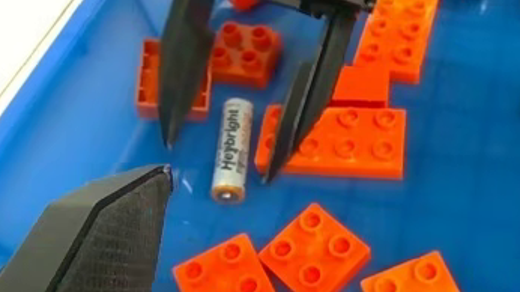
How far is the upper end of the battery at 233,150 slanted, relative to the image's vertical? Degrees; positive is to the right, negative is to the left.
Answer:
8
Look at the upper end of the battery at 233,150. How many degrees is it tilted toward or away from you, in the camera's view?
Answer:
Away by 32 degrees.
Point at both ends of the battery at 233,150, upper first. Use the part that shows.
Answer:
241,98 and 225,203
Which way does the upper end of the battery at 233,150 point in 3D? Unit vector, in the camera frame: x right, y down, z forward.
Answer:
[0.10, -0.84, 0.54]
